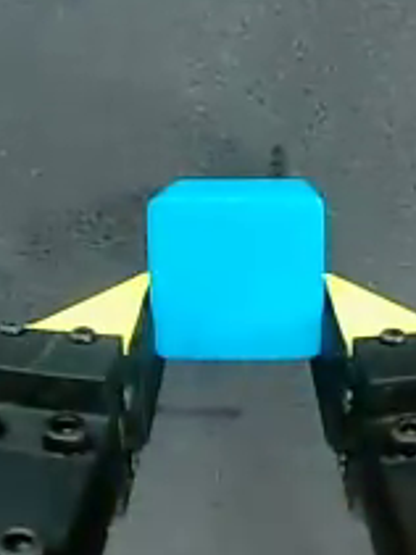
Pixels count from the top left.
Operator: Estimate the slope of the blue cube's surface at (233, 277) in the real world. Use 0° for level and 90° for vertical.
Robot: 5 degrees.
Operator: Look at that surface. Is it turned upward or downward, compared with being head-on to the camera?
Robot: Downward.
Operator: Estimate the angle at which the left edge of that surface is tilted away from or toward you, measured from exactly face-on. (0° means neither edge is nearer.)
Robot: Away from me by 2 degrees.
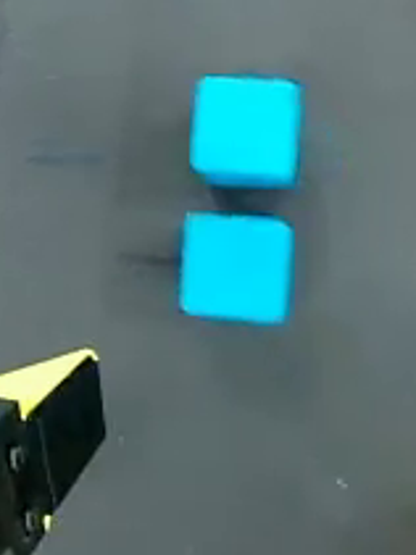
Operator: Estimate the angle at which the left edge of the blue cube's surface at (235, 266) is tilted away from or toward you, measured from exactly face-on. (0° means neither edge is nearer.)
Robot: Away from me by 7 degrees.
